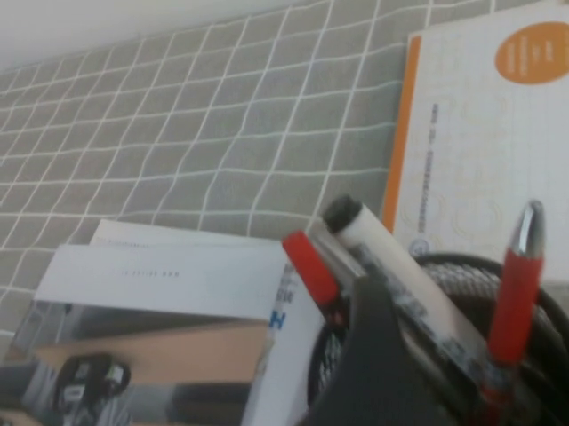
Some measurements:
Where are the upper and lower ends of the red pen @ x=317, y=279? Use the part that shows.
x=290, y=234 and x=344, y=326
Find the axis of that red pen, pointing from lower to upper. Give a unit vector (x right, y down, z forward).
(-0.49, -0.85, -0.21)
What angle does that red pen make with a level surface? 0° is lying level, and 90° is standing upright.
60 degrees
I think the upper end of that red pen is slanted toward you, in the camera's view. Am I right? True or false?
True
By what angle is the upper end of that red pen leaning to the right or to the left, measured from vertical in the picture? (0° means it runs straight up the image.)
To the left by 30 degrees
